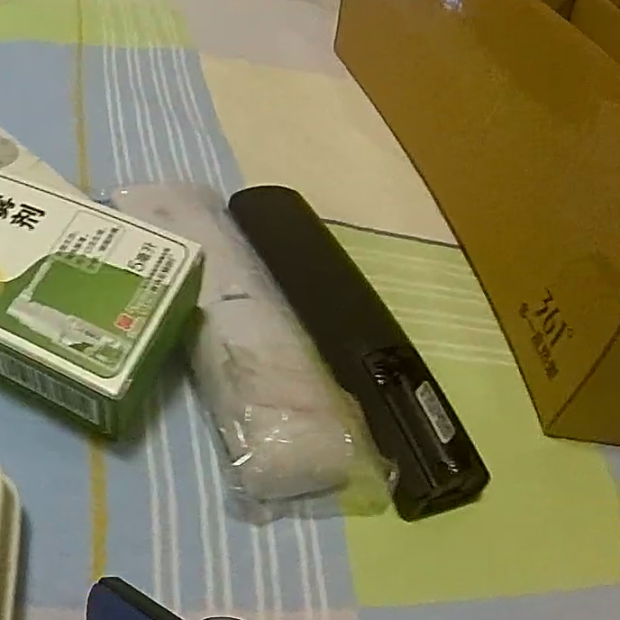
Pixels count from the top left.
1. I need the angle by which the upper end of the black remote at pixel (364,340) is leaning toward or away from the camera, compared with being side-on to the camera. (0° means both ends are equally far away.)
Away from the camera by 32°.
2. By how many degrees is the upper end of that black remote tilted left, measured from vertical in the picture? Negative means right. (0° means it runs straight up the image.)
32
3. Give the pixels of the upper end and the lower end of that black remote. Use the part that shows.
(249,181) and (457,513)
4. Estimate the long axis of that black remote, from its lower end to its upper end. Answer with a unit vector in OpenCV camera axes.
x=-0.47, y=-0.69, z=0.55
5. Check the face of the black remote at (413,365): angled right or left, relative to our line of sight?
Right.
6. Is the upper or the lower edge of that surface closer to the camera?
The lower edge.
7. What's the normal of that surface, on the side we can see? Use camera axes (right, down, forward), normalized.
x=0.23, y=-0.69, z=-0.68
